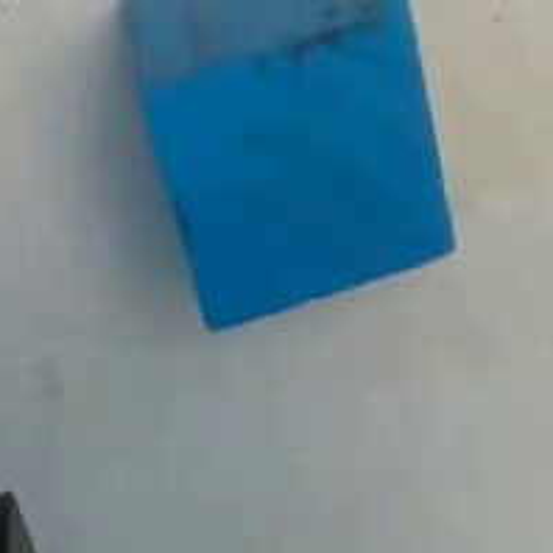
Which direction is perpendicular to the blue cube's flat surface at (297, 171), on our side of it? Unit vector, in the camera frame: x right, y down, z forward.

(0.12, 0.41, -0.91)

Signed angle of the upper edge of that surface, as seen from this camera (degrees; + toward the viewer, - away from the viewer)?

21

